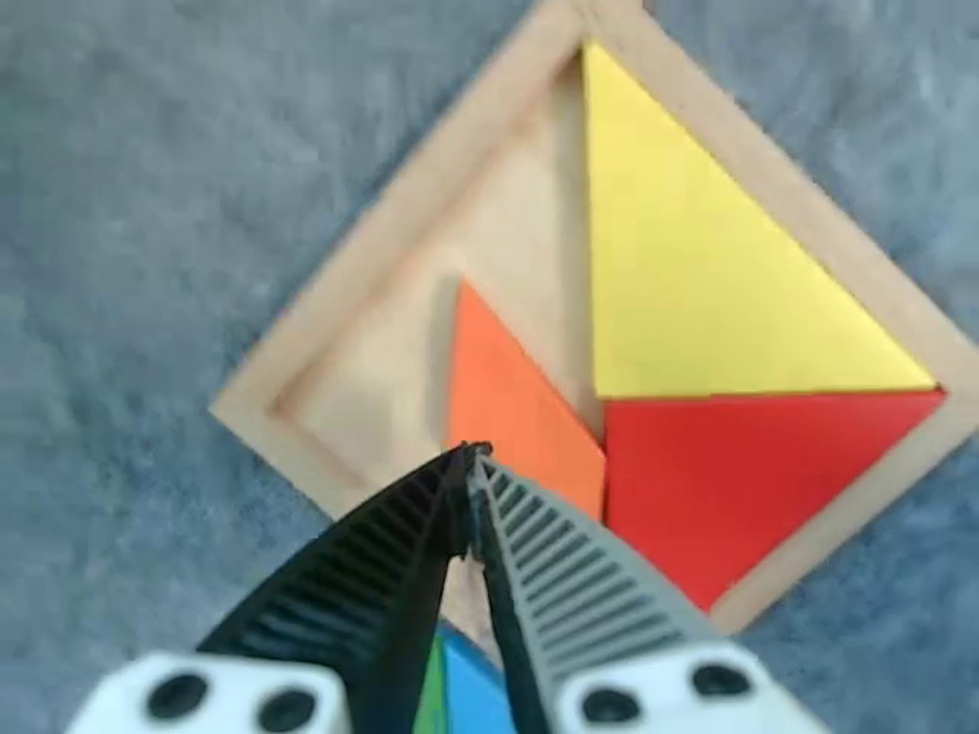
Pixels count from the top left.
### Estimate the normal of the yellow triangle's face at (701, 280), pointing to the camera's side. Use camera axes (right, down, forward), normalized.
x=-0.06, y=0.20, z=-0.98

